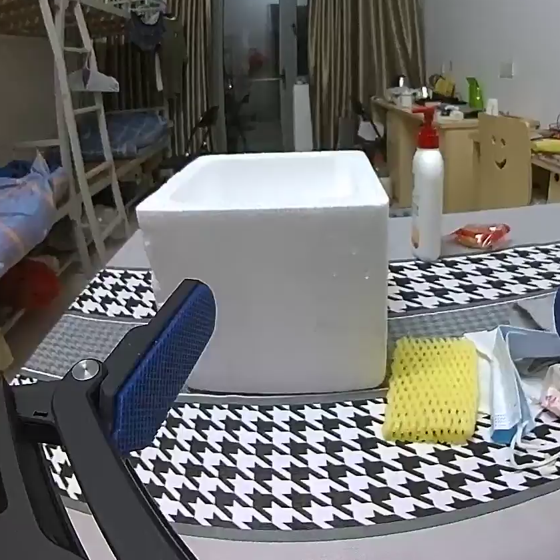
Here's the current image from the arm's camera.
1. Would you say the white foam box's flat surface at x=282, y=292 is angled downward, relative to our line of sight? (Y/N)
Y
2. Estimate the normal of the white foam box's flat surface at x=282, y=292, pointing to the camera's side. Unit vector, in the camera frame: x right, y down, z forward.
x=-0.08, y=0.48, z=-0.87
